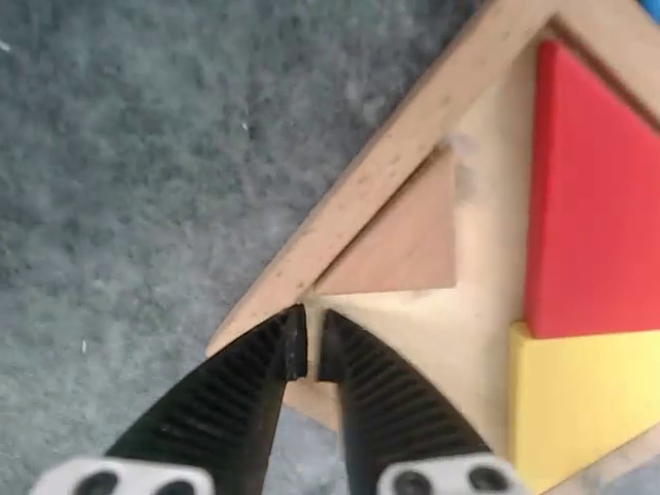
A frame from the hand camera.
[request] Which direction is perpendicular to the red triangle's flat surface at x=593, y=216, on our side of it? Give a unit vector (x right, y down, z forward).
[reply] (-0.08, 0.48, -0.87)
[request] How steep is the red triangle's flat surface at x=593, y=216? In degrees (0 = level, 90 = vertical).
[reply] 0°
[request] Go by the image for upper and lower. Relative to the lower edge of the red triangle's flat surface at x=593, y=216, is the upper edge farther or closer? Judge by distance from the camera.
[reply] Closer
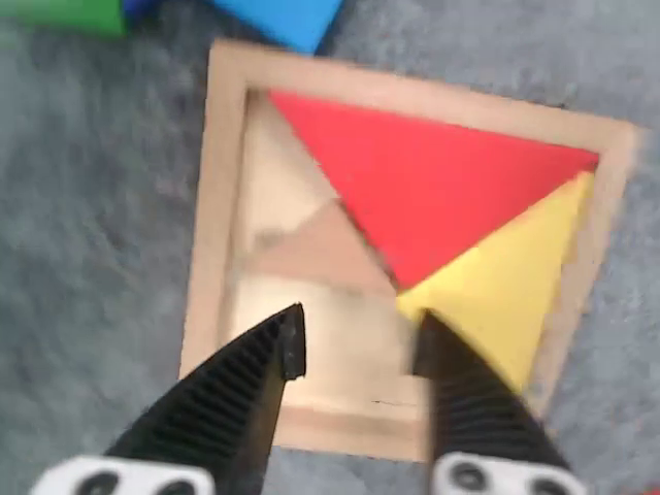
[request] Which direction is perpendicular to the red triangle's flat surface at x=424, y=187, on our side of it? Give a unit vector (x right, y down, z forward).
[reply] (0.06, 0.29, -0.96)
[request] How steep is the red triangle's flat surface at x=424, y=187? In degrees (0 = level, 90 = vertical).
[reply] 1°
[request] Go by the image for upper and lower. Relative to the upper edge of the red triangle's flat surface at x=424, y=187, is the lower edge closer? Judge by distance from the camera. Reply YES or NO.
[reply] NO
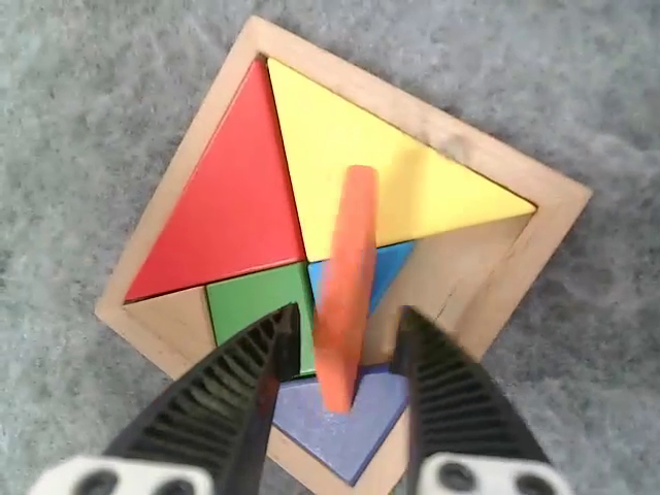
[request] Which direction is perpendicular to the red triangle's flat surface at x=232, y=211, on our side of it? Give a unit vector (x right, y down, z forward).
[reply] (-0.31, -0.01, -0.95)
